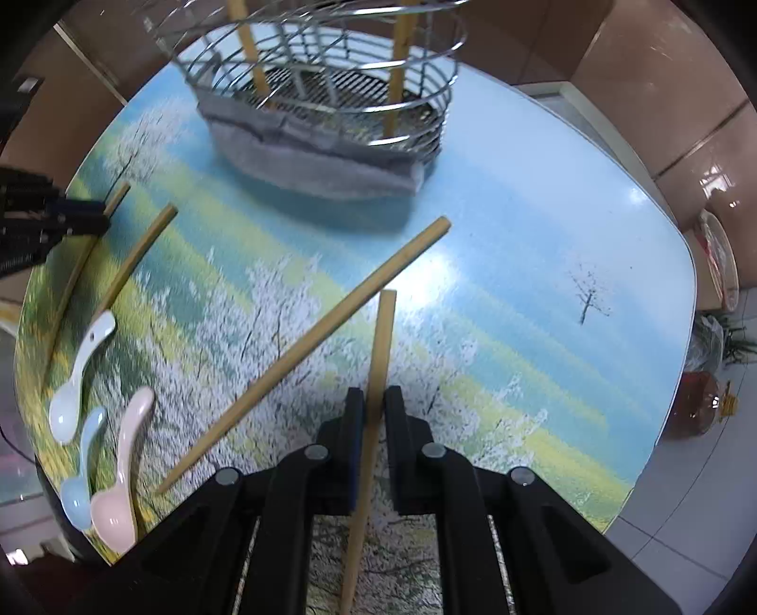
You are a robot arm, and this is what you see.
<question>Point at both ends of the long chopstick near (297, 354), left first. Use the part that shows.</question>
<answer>(156, 492) and (447, 219)</answer>
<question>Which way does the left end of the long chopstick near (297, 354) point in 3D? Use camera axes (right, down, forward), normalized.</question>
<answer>x=-0.74, y=0.67, z=-0.09</answer>
